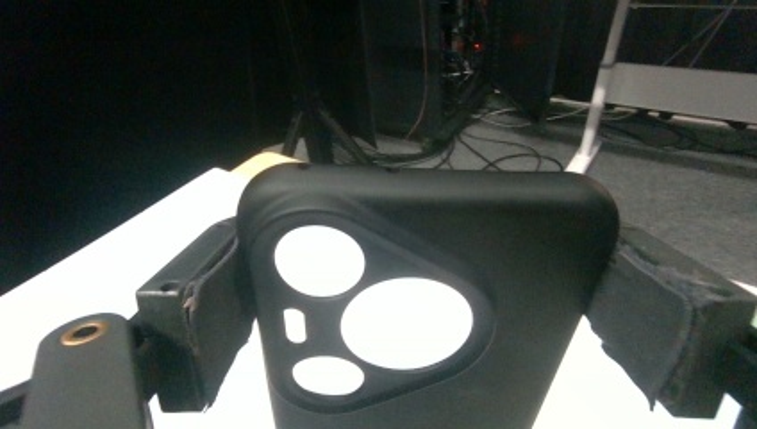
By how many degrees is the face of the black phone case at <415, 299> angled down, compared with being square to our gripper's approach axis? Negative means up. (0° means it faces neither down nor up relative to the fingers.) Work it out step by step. Normal (right, down, forward): (0.01, 0.41, -0.91)
Fingers: (-0.01, -0.31, 0.95)
Result: 6
